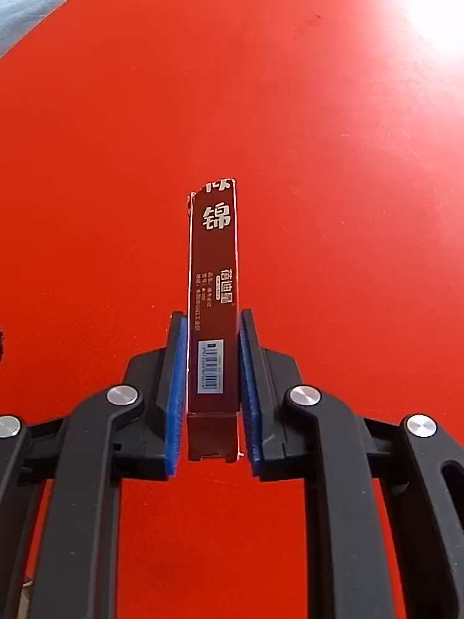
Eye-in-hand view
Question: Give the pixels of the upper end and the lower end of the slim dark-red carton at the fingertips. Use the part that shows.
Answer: (x=215, y=178) and (x=213, y=463)

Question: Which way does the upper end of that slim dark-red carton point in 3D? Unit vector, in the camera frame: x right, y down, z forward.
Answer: x=-0.01, y=-0.95, z=0.32

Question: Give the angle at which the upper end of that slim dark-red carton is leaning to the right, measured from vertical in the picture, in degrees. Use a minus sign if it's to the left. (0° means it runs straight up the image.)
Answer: 0

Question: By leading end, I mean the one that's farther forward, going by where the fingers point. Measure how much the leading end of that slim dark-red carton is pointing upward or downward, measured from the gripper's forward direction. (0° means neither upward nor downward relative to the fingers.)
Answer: up by 45°

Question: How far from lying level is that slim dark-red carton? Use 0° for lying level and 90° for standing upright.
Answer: 0°

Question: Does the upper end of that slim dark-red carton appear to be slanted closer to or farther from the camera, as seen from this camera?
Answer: farther

